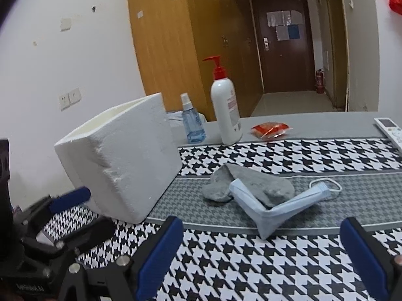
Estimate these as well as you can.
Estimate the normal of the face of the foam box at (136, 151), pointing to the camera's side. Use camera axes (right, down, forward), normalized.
(0.87, -0.04, -0.48)

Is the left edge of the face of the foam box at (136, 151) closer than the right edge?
Yes

